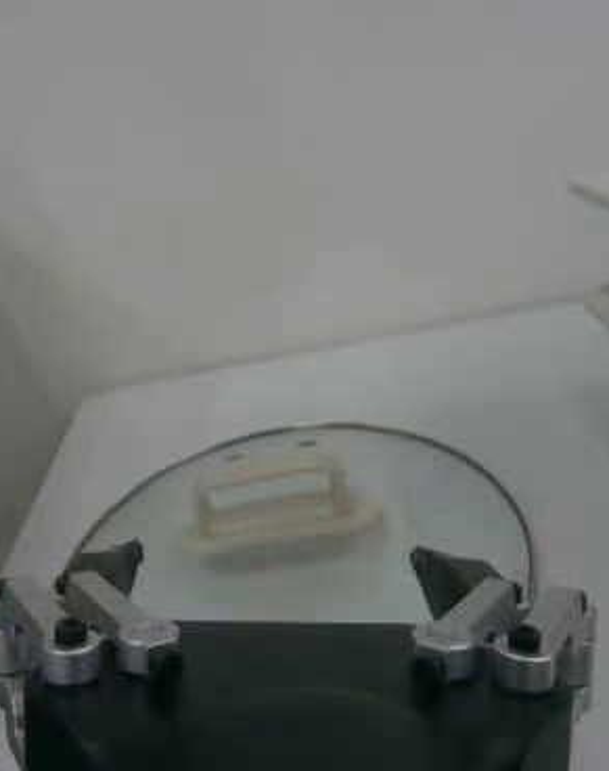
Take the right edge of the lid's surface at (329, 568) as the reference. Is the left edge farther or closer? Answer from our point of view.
farther

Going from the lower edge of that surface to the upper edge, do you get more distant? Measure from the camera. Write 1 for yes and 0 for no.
1

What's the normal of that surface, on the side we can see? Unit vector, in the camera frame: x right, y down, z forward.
[-0.15, -0.86, -0.49]

